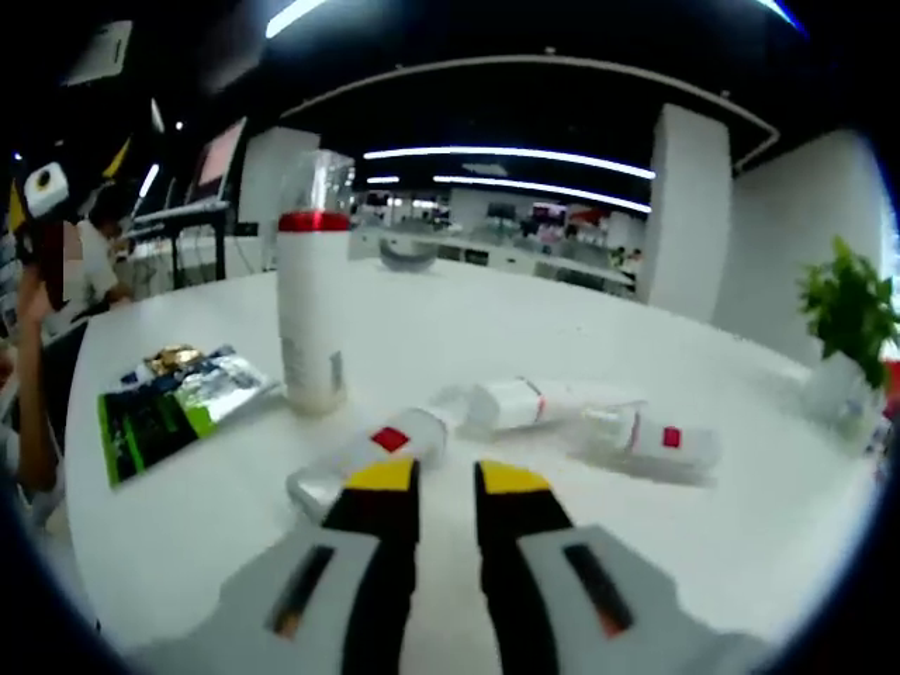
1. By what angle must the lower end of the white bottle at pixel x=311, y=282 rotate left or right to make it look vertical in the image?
Turn it right by 1 degree.
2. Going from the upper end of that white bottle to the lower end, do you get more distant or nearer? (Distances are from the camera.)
More distant.
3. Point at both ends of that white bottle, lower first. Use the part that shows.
x=317, y=414 and x=323, y=150
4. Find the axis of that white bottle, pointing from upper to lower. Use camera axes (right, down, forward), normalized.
[-0.10, 0.95, 0.28]
